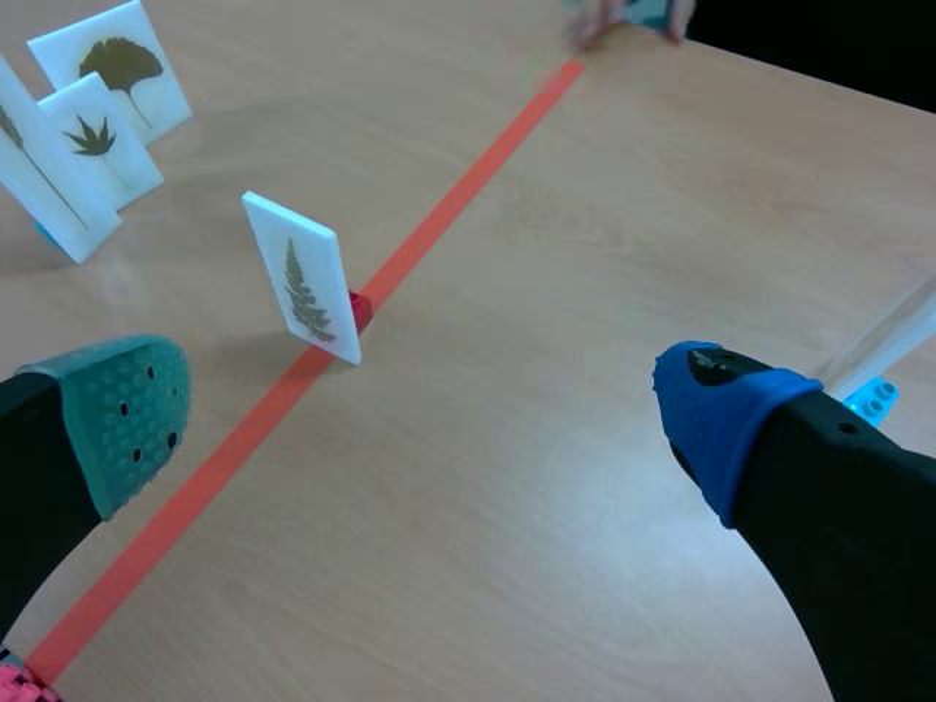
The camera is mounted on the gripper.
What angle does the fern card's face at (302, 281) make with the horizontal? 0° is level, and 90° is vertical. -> 87°
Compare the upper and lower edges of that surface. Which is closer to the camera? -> Upper
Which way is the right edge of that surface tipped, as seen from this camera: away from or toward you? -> Toward
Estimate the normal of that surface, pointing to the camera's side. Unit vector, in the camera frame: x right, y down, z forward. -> [-0.46, 0.74, -0.50]
